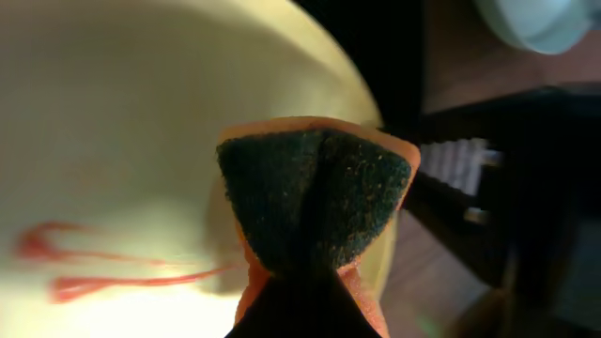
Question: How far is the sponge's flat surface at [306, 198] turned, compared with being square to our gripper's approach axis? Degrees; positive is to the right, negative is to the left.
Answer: 1

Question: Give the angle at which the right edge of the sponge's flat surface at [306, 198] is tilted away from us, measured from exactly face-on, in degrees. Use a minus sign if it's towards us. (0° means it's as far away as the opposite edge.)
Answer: 2

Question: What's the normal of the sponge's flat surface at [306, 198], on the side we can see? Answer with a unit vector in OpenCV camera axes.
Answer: (0.01, 0.01, -1.00)

